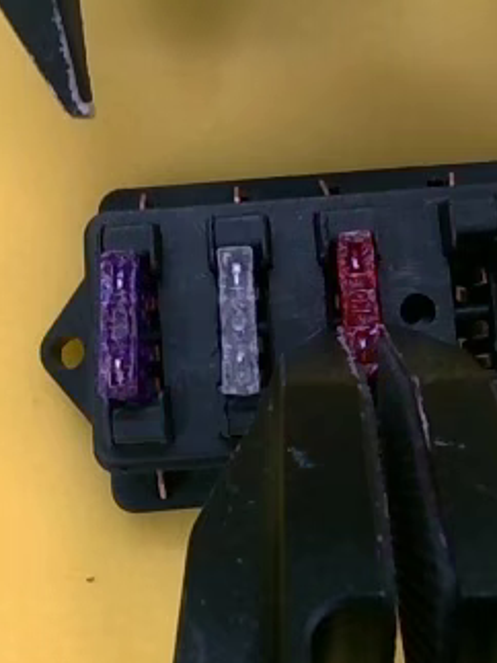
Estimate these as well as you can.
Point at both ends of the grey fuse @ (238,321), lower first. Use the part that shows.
(243,395) and (233,246)
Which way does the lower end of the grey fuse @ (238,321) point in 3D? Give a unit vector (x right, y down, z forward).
x=0.07, y=0.99, z=-0.13
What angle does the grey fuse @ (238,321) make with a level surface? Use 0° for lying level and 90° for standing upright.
0 degrees
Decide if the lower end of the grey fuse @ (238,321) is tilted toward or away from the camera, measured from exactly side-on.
toward the camera
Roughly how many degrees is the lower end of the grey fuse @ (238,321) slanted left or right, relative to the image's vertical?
4 degrees right
